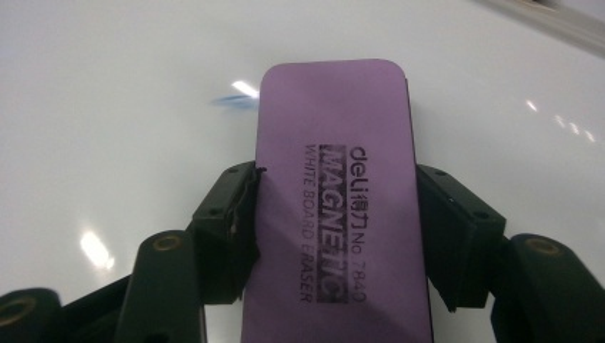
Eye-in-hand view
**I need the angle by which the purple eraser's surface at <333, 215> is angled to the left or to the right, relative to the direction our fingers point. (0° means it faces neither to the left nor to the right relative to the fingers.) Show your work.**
Normal (right, down, forward): (-0.09, -0.25, -0.96)
Fingers: (-0.01, -0.31, 0.95)
Result: 7 degrees left

